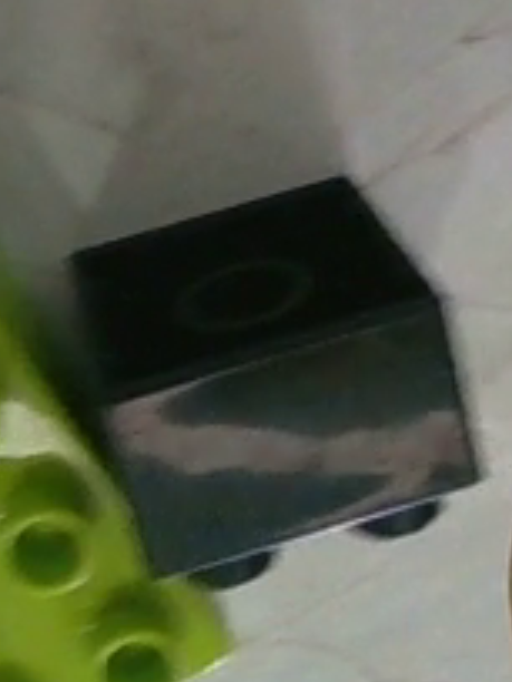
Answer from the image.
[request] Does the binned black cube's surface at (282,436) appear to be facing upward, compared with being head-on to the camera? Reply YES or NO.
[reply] NO
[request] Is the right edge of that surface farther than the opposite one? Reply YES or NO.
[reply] YES
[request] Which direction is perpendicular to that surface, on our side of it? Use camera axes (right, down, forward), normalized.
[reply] (0.20, 0.44, -0.88)
